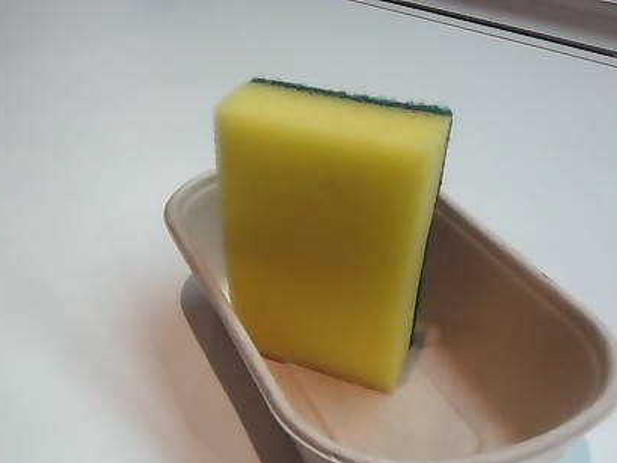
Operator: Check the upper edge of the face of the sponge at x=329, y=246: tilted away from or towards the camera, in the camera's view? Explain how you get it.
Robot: Normal (right, down, forward): (-0.37, 0.51, -0.77)
Result: Towards the camera.
